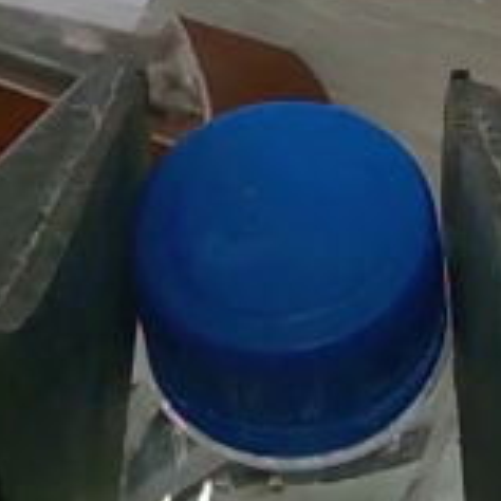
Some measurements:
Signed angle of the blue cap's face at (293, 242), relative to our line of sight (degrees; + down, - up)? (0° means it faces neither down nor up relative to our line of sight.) -26
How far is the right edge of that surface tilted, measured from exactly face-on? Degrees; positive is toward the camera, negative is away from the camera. 2
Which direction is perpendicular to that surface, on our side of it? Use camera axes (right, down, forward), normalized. x=-0.06, y=-0.44, z=-0.90
